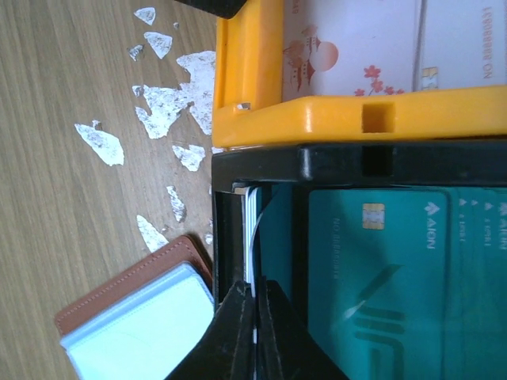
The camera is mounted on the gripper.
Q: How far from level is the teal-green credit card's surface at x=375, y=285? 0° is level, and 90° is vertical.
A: 7°
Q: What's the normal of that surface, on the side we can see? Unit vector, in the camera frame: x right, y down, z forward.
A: x=-0.34, y=0.05, z=-0.94
